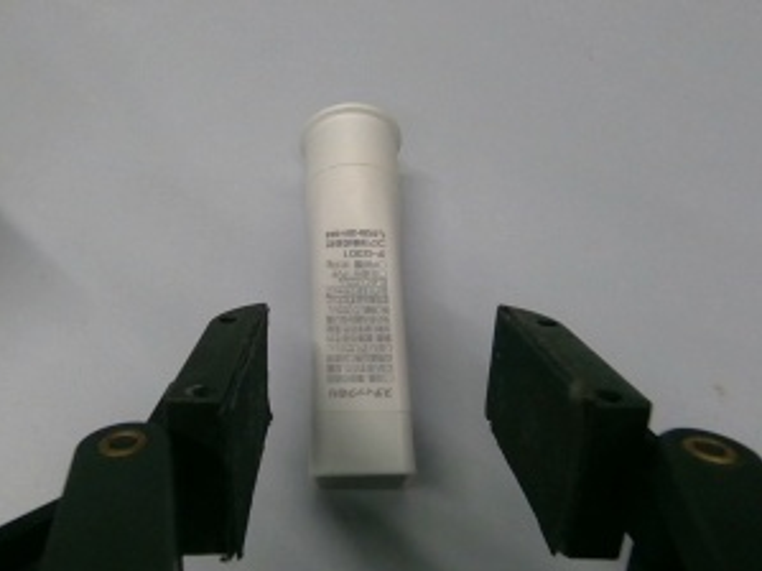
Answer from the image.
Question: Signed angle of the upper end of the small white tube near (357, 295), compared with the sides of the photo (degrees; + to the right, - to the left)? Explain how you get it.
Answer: Ends: upper (351, 102); lower (364, 486)
Result: -2

